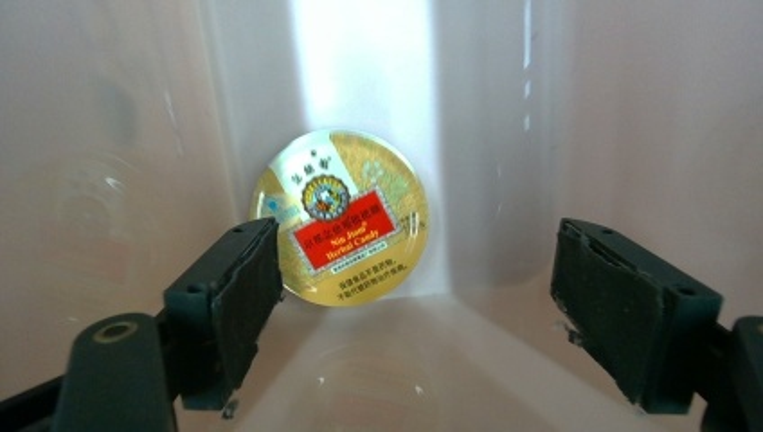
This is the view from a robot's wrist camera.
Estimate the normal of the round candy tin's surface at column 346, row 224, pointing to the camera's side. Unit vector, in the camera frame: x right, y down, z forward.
(0.06, 0.23, -0.97)
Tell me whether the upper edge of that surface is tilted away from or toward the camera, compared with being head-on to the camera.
Toward
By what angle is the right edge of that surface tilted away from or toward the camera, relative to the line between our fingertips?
3 degrees away
